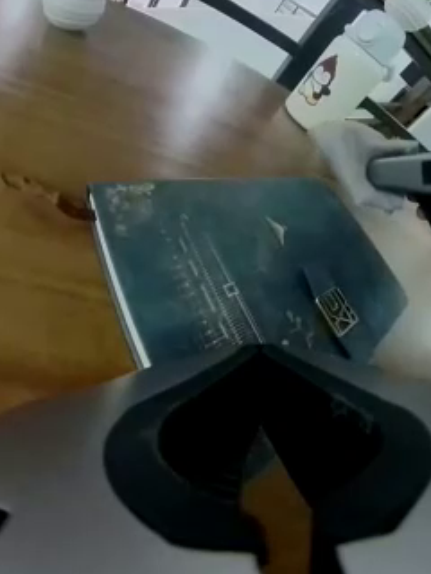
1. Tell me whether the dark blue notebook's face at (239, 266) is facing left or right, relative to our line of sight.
Right.
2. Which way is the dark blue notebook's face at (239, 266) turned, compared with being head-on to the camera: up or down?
Up.
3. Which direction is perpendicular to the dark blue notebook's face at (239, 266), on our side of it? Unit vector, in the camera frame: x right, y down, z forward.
[0.41, -0.39, -0.82]
